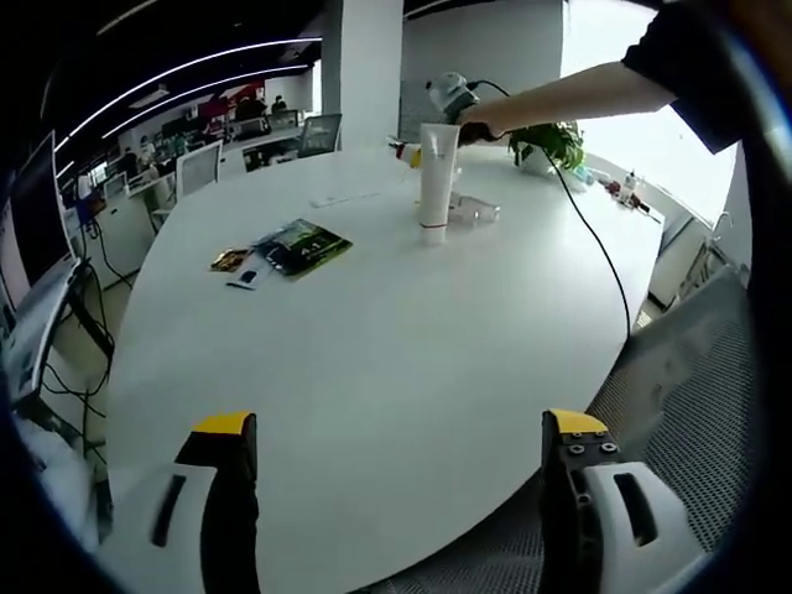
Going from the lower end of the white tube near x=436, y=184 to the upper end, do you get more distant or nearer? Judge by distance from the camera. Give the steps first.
Ends: upper x=440, y=124; lower x=431, y=244
Axis, lower to upper (right, down, forward): (0.00, -0.76, -0.66)
Result: nearer
